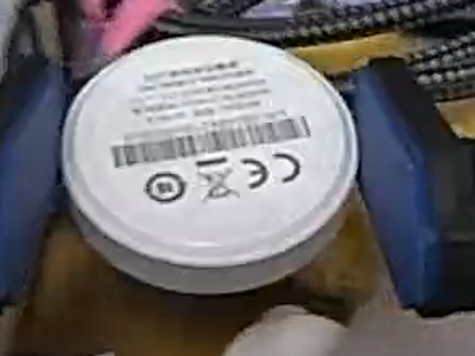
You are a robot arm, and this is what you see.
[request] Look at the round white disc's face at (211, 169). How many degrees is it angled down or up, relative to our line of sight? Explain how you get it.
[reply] Normal (right, down, forward): [0.03, -0.55, -0.84]
Result: up by 34°
